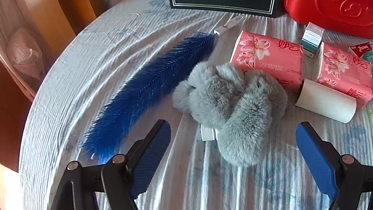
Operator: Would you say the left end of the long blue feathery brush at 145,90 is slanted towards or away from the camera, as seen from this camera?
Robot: towards the camera
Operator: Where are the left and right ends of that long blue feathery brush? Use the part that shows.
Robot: 86,154 and 211,32
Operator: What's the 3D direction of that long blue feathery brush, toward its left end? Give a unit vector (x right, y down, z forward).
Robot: [-0.64, 0.71, -0.29]
